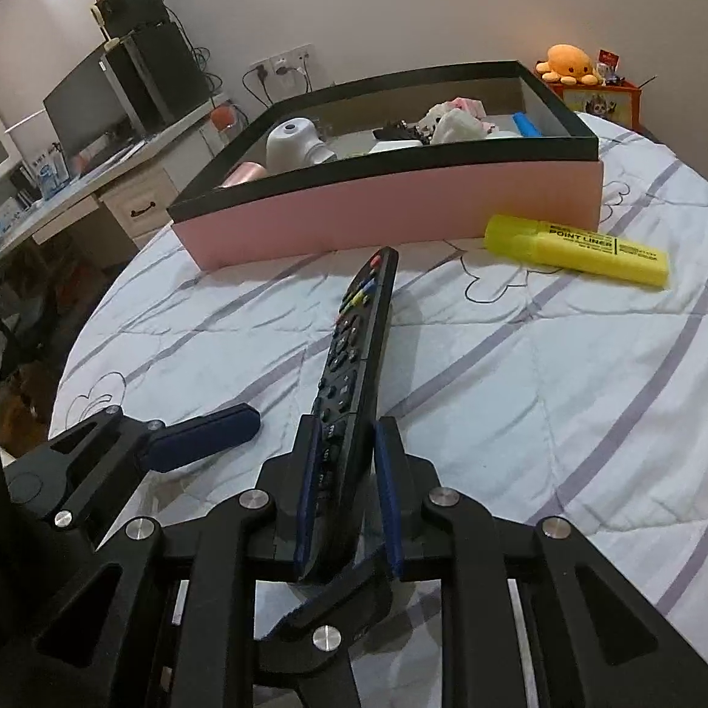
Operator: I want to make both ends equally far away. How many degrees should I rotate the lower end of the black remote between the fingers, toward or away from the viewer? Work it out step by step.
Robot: Ends: lower column 324, row 581; upper column 372, row 244
Axis, upper to lower (right, down, forward): [-0.11, 0.77, -0.63]
Result: turn it away from the viewer by 38 degrees
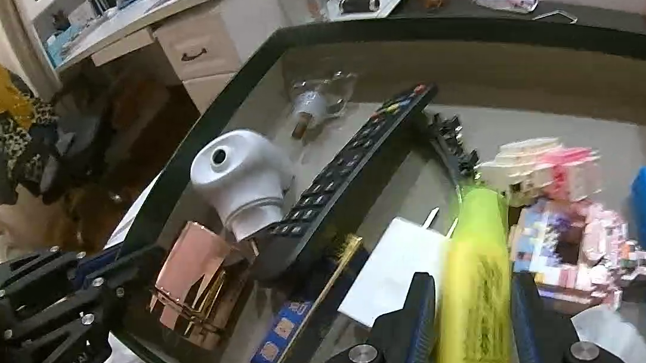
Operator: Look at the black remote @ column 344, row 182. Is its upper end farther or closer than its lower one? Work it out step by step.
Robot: Ends: upper column 432, row 83; lower column 264, row 287
Axis, lower to upper (right, down, forward): [0.60, -0.68, 0.42]
Result: farther
